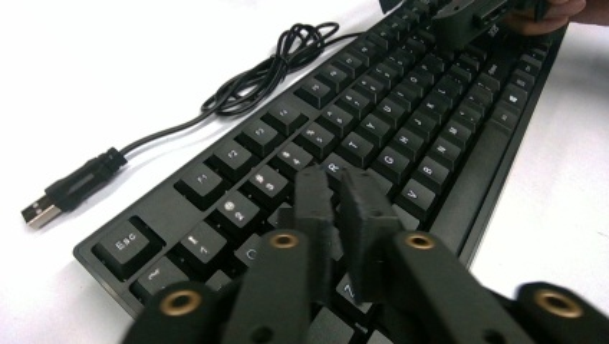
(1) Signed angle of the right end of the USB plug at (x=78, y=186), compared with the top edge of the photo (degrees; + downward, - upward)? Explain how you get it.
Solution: Ends: right (x=121, y=154); left (x=27, y=223)
Result: -37
